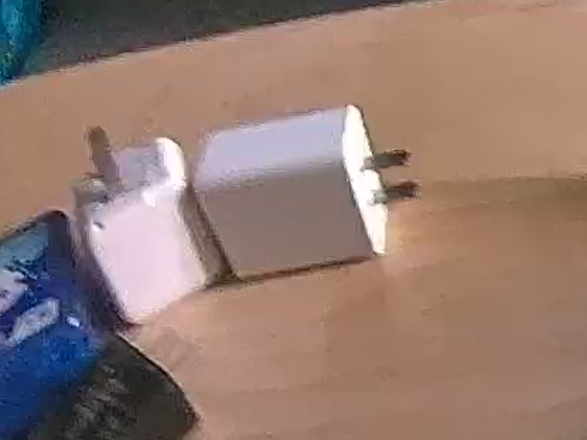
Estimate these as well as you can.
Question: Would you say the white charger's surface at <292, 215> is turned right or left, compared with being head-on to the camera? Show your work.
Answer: Normal (right, down, forward): (-0.16, 0.63, -0.76)
Result: left

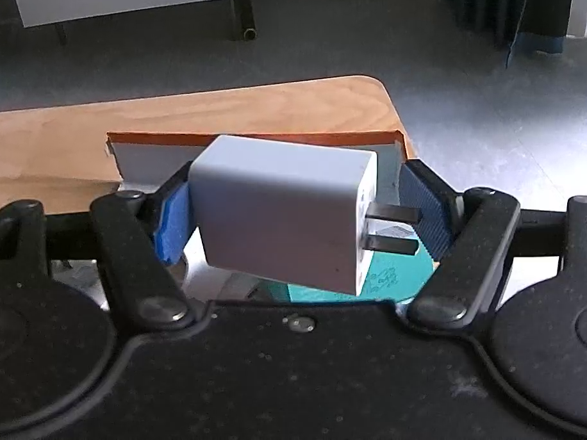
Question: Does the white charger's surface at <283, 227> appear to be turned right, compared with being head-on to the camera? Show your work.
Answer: Normal (right, down, forward): (-0.30, 0.61, -0.73)
Result: no

